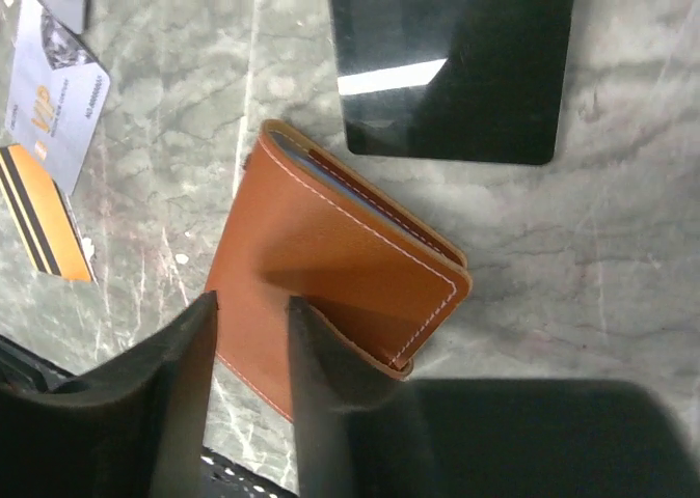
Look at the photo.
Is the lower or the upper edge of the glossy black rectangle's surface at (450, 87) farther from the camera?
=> lower
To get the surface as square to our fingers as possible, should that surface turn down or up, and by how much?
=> turn it down by 12°
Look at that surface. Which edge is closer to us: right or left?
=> right
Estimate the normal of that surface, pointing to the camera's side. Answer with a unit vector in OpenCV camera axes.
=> x=-0.45, y=0.51, z=-0.73
